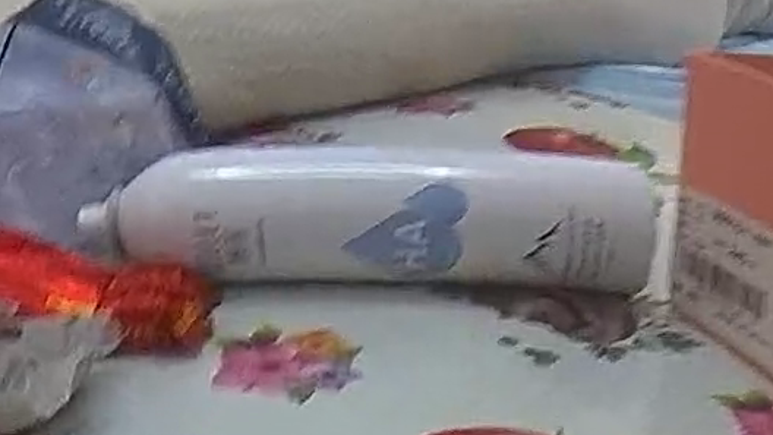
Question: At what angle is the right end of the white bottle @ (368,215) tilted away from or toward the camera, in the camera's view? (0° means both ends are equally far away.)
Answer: toward by 1 degree

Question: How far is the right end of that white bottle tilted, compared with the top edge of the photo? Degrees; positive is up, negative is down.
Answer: -2

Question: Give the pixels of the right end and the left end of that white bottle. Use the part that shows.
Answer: (656,238) and (79,222)

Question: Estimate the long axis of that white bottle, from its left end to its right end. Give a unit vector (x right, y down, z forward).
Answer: [1.00, 0.02, 0.00]

